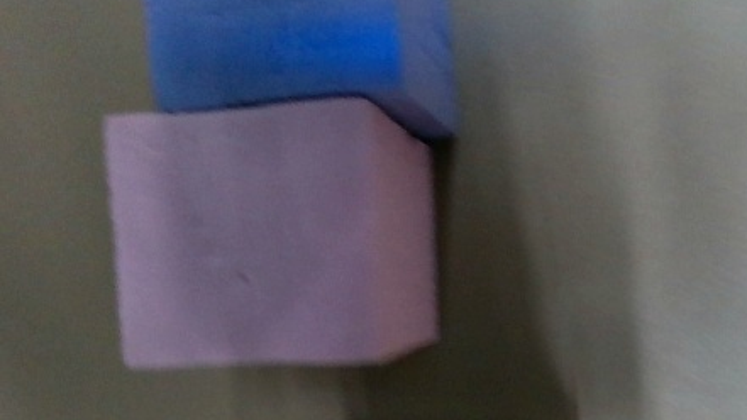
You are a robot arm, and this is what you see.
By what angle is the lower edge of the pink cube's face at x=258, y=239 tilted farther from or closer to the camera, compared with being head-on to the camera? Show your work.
Normal (right, down, forward): x=-0.31, y=-0.10, z=-0.95
Result: 3° closer.
